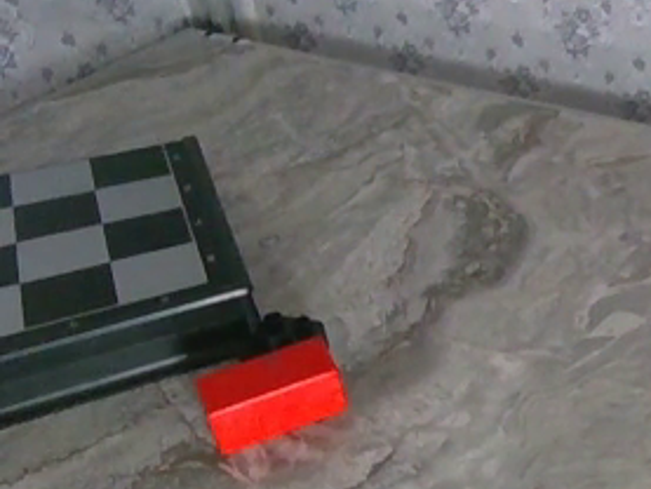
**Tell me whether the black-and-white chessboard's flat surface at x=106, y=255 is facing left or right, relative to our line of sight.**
Left.

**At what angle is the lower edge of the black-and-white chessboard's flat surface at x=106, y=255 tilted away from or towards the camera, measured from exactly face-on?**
56 degrees towards.

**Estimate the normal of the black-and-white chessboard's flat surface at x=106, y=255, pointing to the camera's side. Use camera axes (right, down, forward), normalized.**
[-0.16, -0.81, -0.57]

